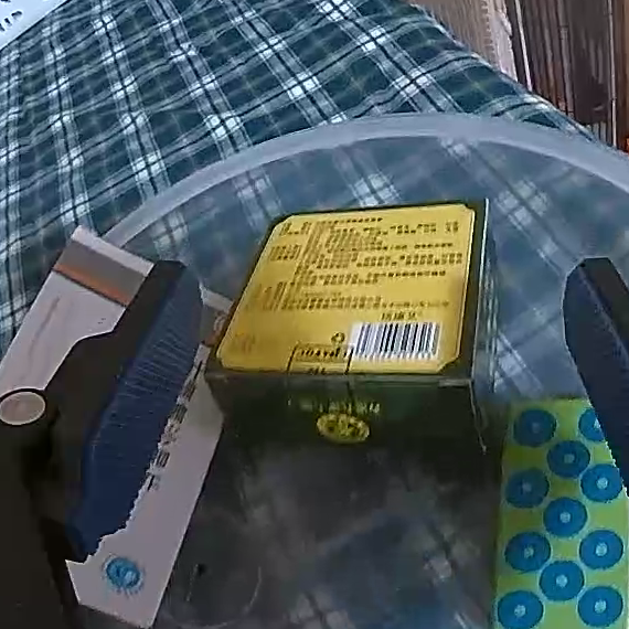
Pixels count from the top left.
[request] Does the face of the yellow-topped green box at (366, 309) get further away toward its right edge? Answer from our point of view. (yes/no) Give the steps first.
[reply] Normal (right, down, forward): [-0.28, -0.63, -0.72]
Result: No.
